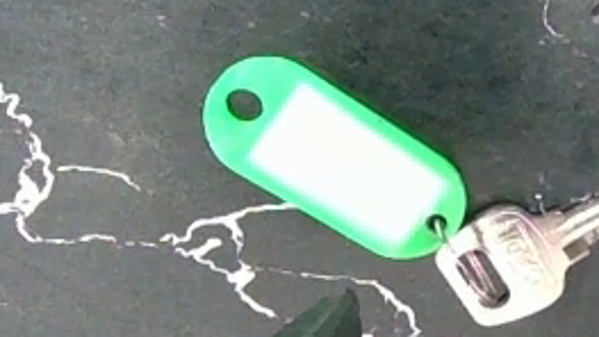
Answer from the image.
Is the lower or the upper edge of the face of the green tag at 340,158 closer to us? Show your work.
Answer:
Normal (right, down, forward): [-0.11, 0.39, -0.92]
Result: upper
